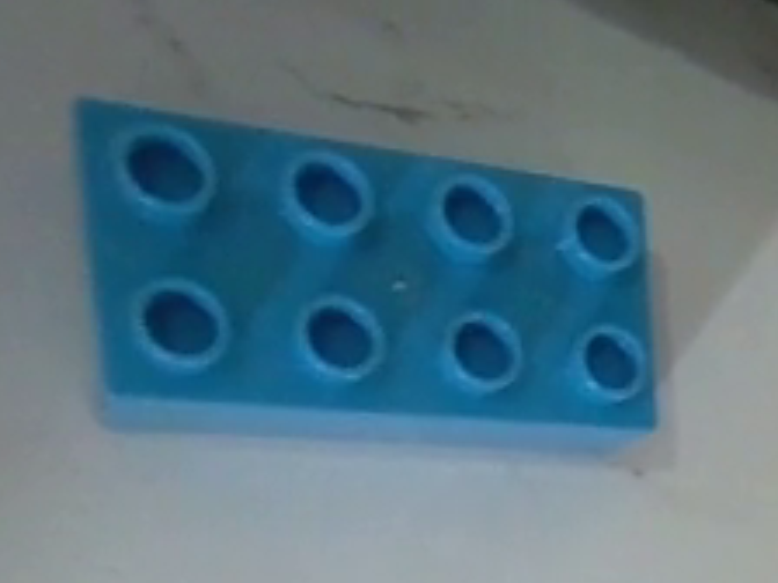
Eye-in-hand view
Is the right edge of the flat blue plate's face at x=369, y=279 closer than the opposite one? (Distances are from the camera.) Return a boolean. false
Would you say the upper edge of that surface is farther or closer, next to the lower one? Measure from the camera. farther
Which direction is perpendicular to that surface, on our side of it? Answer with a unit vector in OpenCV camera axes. (0.22, -0.25, -0.94)
